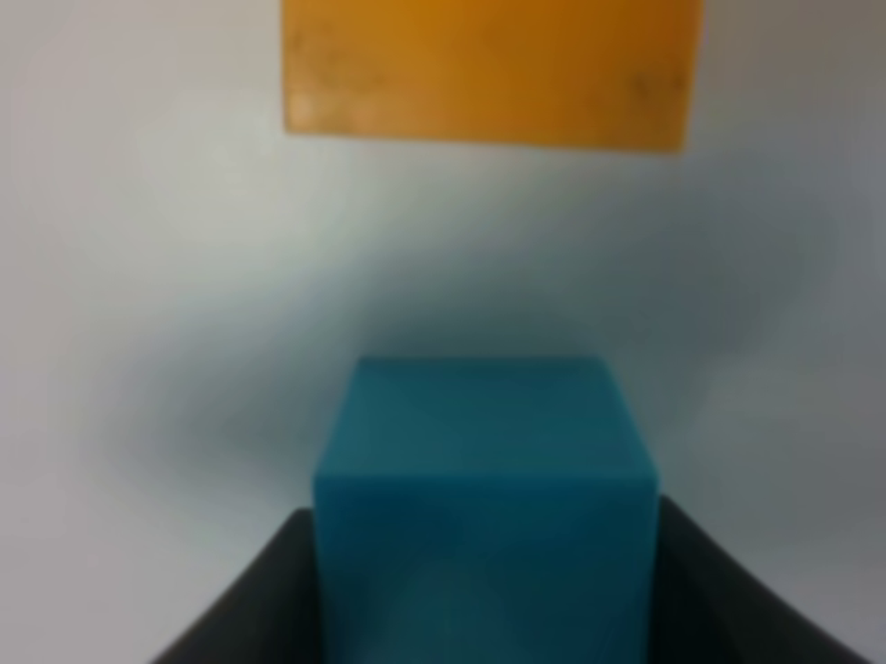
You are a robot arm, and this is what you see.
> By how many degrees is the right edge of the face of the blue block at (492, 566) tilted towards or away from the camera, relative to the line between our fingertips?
0 degrees
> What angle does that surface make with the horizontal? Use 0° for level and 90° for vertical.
1 degree
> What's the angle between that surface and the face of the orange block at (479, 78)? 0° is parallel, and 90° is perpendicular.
2 degrees
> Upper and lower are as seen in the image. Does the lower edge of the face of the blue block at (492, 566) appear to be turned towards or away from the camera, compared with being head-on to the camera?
Away
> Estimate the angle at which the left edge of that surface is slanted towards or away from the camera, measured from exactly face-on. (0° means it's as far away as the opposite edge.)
Towards by 3 degrees
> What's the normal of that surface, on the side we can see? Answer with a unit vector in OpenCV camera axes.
[0.00, 0.25, -0.97]
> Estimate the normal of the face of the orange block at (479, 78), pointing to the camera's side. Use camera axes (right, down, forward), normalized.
[-0.03, 0.27, -0.96]
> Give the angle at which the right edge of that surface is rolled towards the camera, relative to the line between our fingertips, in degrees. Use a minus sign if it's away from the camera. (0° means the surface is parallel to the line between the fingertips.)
2
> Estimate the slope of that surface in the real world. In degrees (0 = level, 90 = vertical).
0 degrees
